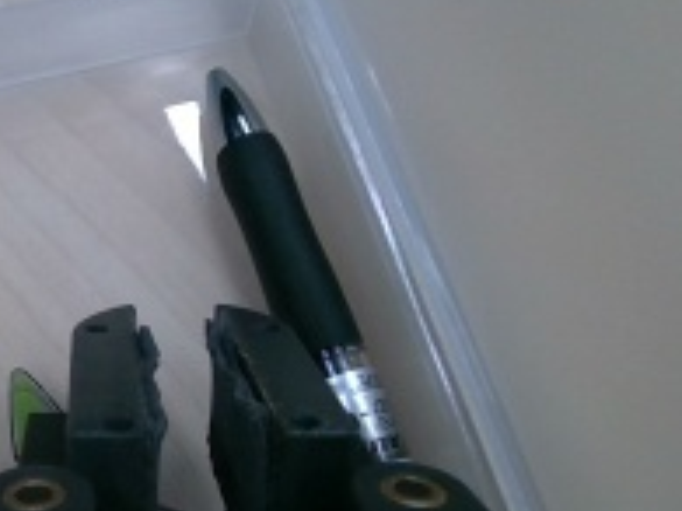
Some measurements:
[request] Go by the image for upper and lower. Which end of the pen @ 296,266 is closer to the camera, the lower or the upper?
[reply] Lower.
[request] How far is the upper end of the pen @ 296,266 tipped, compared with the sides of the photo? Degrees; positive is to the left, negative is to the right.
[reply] 26
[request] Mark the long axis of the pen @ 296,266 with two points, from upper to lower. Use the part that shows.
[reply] 203,76 and 390,462
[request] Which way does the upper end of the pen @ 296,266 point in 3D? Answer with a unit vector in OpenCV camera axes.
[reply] x=-0.42, y=-0.84, z=0.33
